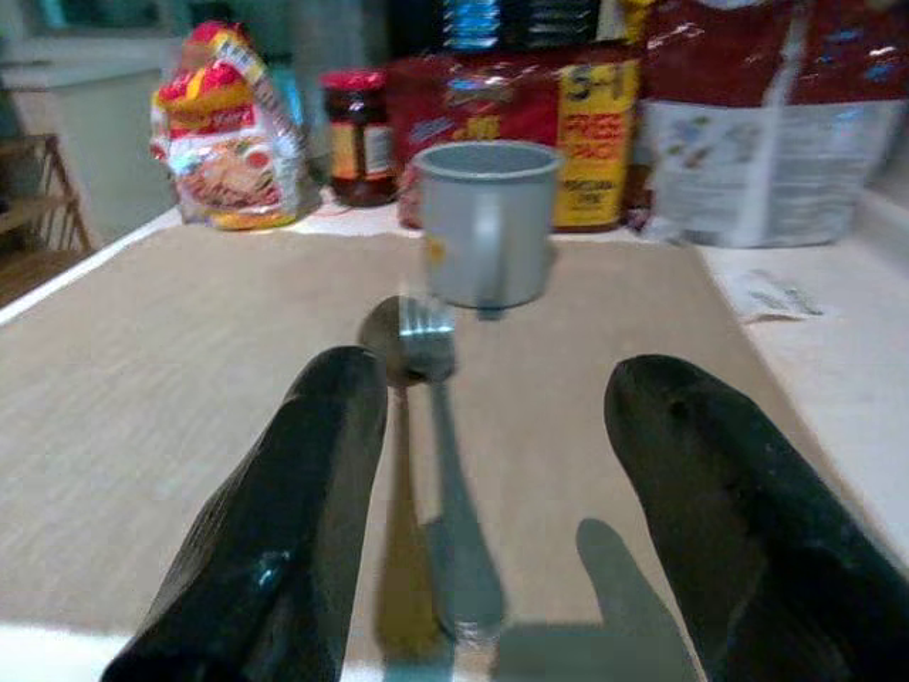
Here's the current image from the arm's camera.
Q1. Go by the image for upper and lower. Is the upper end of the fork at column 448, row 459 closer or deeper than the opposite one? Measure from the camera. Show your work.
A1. Ends: upper column 423, row 293; lower column 475, row 645
Axis, lower to upper (right, down, forward): x=-0.12, y=-0.54, z=0.83
Result: Deeper.

